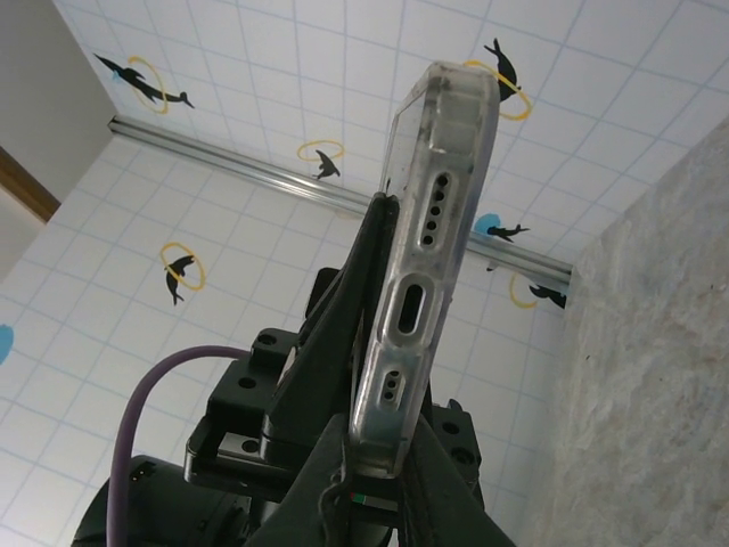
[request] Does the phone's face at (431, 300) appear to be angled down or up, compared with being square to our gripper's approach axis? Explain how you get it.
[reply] Normal (right, down, forward): (-0.07, 0.29, -0.95)
Fingers: (0.02, -0.44, 0.90)
Result: up
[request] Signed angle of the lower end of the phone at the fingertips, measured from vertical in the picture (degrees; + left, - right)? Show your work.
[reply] Ends: lower (371, 475); upper (470, 66)
Result: 14
